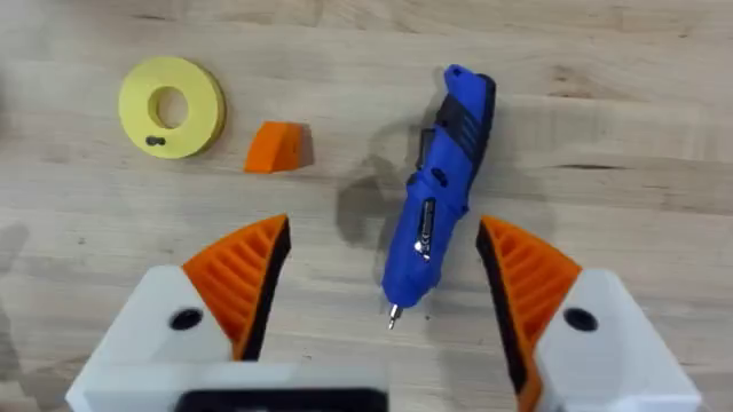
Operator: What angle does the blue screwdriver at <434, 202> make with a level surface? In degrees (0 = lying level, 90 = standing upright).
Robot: 2°
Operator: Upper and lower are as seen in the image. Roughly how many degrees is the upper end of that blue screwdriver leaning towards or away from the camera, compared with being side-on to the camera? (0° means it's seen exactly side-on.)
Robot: towards by 3°
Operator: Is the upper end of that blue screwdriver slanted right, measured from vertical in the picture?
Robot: yes
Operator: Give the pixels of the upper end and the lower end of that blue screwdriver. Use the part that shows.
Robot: <480, 71> and <390, 329>
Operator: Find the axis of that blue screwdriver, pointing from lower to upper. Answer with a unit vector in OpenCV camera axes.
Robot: [0.31, -0.94, -0.11]
